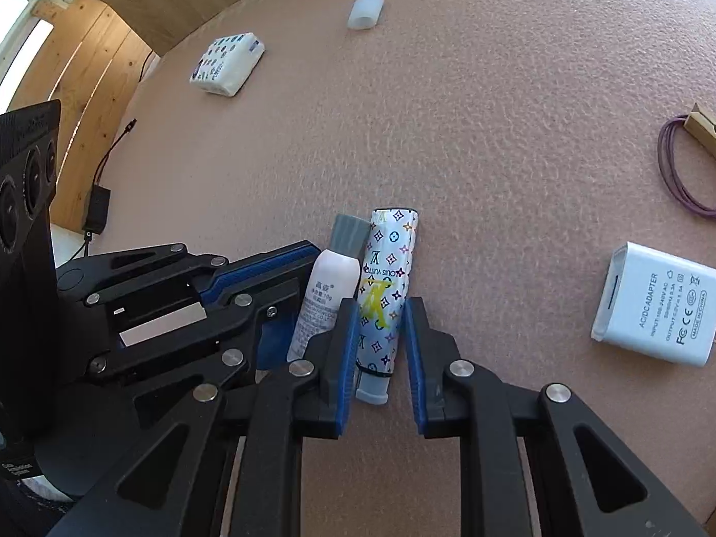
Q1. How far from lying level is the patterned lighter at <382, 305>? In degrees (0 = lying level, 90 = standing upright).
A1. 4 degrees.

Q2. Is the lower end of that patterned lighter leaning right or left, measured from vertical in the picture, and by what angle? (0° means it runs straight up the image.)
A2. Left by 7 degrees.

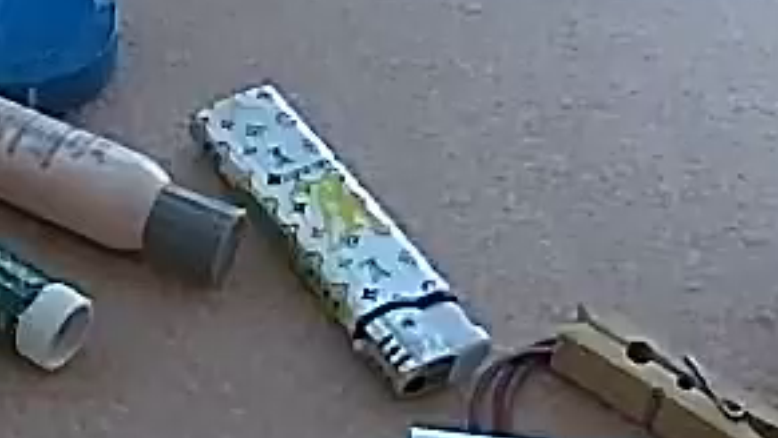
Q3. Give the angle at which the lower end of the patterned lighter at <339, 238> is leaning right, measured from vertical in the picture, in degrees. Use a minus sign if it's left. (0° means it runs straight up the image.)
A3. 39

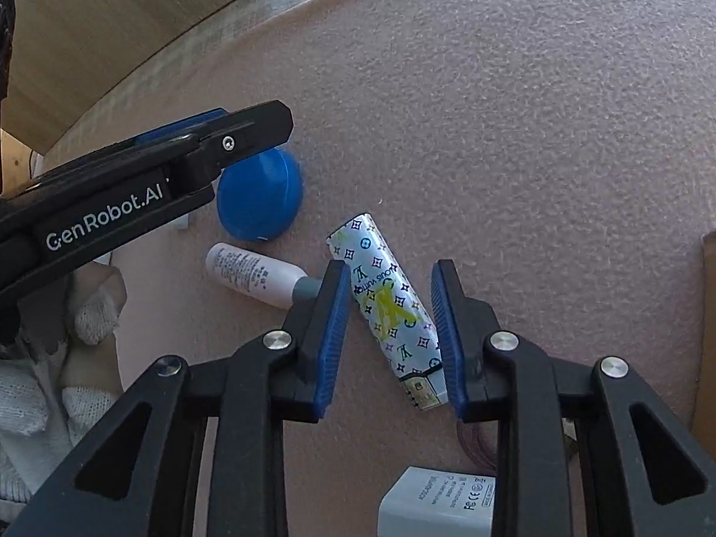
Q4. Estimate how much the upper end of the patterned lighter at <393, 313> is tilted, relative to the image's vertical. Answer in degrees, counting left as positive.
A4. 25

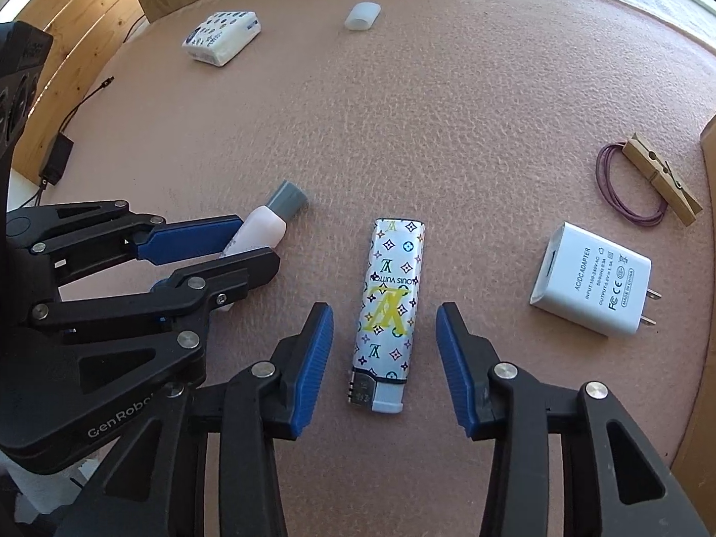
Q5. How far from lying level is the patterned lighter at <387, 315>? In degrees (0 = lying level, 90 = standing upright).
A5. 1 degree.

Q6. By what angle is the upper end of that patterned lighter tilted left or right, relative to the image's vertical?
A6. Right by 7 degrees.

